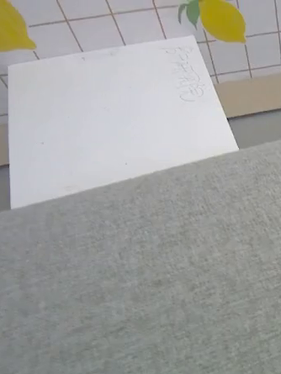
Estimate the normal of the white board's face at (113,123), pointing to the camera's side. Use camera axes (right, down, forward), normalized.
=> (-0.32, -0.63, -0.71)
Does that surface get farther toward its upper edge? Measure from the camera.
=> Yes.
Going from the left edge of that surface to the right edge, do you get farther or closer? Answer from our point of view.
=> Closer.
